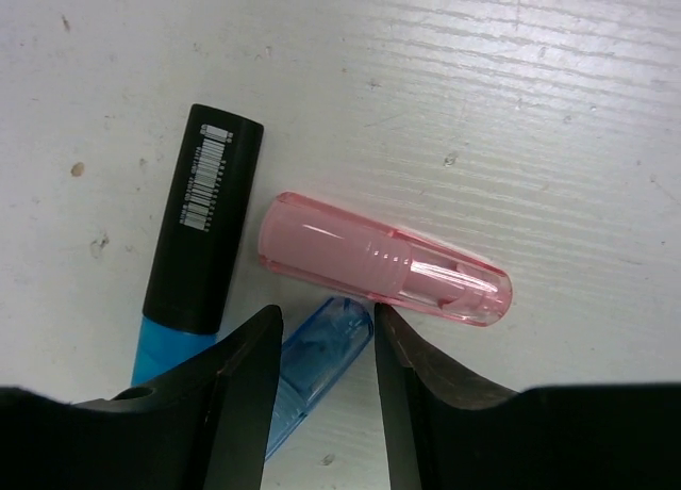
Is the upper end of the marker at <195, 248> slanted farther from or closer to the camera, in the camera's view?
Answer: Closer to the camera.
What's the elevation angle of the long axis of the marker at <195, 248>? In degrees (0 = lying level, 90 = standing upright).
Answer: 4 deg.
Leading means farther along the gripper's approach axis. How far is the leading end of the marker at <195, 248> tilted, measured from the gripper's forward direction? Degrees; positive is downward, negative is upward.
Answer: -51
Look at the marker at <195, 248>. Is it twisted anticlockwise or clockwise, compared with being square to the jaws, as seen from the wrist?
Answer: Clockwise.
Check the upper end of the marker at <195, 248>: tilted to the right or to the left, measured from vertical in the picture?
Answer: To the right.
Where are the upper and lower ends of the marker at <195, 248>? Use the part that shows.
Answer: <228, 113> and <163, 388>
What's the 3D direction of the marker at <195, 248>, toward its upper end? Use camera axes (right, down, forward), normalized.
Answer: (0.29, -0.95, -0.15)
